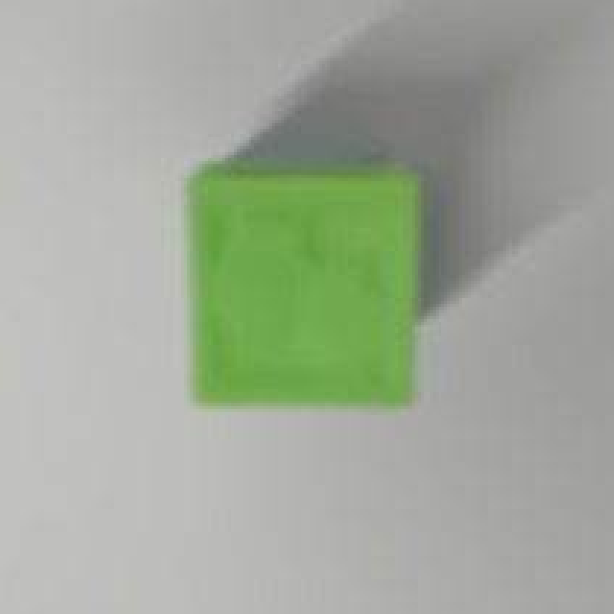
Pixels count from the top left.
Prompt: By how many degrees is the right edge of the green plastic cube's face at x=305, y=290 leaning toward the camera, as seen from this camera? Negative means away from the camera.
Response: 1

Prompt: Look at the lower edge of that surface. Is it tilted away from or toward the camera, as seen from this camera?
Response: Away

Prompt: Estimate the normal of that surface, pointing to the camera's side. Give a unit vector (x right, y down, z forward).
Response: [-0.02, 0.15, -0.99]

